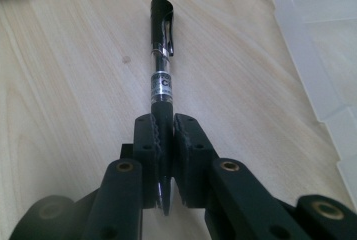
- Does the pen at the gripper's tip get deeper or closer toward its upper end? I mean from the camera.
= deeper
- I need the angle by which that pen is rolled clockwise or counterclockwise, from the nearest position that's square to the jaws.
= 0°
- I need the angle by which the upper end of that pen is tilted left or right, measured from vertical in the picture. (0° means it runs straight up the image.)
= 2° left
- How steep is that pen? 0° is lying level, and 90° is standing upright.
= 1°
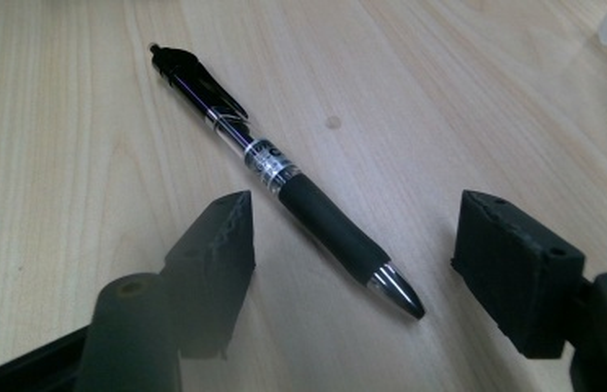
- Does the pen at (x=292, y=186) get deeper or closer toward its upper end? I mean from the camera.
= deeper
